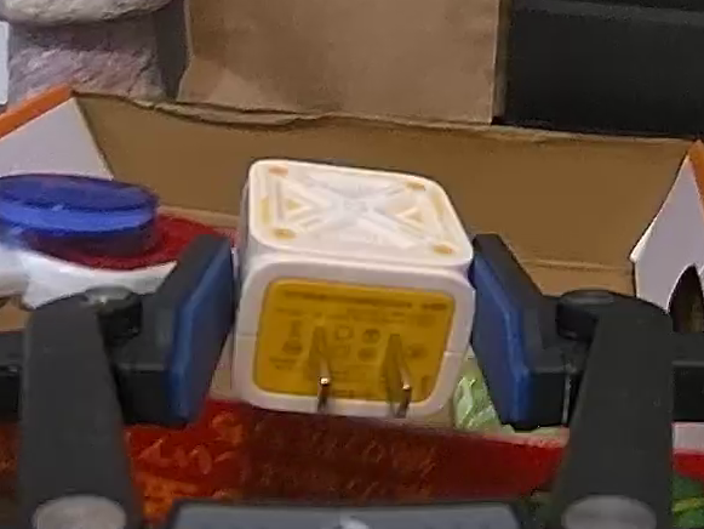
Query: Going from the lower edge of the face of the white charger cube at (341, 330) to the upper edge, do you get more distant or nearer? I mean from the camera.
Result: nearer
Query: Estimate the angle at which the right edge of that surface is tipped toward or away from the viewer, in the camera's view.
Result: away by 6 degrees
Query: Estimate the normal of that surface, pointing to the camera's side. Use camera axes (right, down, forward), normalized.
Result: (0.11, 0.36, -0.93)
